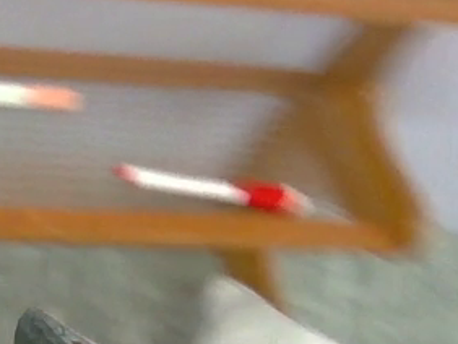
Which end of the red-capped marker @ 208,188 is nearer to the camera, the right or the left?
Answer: Left
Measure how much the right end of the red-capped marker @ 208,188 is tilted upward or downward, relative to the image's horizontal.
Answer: Down by 8 deg
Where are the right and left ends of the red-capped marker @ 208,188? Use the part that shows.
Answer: 313,203 and 113,175
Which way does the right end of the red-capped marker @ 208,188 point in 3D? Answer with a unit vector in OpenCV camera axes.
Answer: [0.88, 0.15, 0.46]
